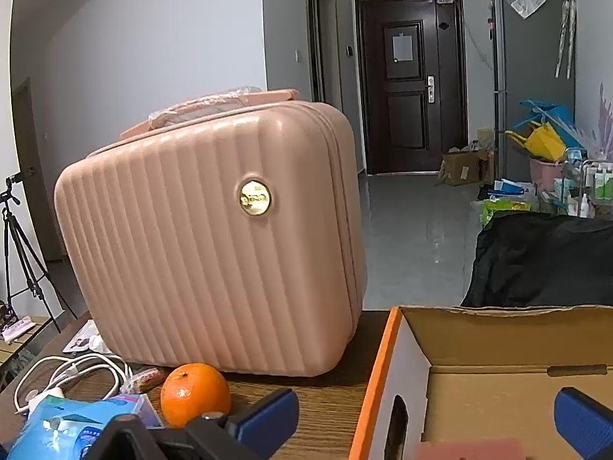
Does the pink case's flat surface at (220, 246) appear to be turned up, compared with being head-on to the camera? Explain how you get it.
Normal (right, down, forward): (-0.31, 0.34, -0.89)
Result: No
